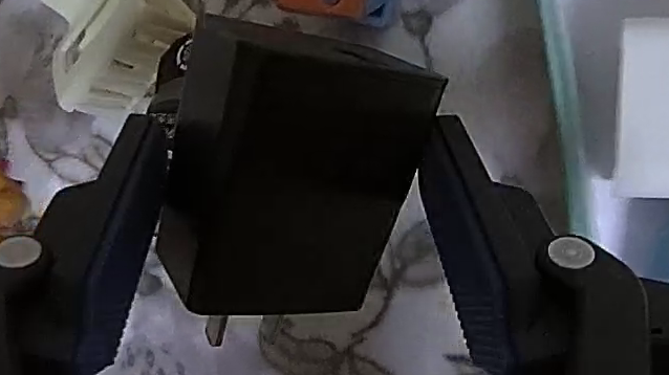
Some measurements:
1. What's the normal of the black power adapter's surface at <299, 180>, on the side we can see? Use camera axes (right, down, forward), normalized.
x=0.36, y=0.43, z=-0.83
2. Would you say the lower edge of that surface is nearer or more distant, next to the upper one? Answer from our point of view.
More distant.
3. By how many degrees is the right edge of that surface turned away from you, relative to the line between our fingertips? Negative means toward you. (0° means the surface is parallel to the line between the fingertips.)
17
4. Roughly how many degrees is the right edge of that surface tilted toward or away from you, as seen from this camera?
Away from me by 20 degrees.
